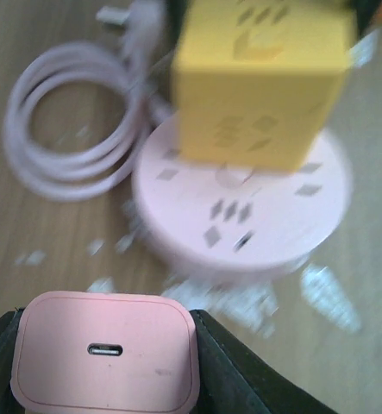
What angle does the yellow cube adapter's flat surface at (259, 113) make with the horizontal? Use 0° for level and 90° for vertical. 77 degrees
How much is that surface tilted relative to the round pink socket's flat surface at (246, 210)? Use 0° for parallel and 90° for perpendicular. 87 degrees
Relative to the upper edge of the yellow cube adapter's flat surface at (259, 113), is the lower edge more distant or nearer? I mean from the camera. More distant
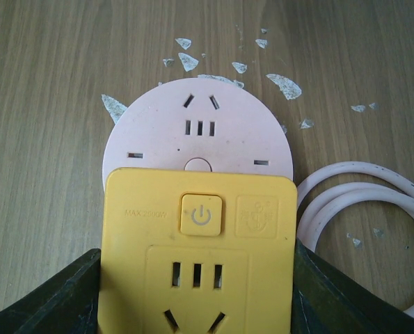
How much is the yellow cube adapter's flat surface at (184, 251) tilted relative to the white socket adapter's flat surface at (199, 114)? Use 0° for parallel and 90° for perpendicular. 2 degrees
